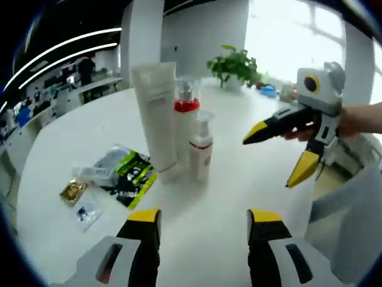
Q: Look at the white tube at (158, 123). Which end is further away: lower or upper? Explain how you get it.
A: Ends: lower (167, 182); upper (155, 63)
Axis, upper to lower (right, down, forward): x=0.00, y=0.84, z=0.55
Result: The lower end.
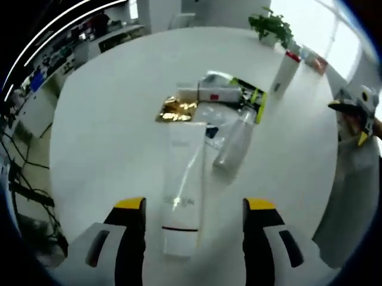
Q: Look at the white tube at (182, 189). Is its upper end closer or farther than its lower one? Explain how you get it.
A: Ends: upper (187, 121); lower (179, 255)
Axis, lower to upper (right, down, forward): x=0.03, y=-0.78, z=0.62
Result: Farther.
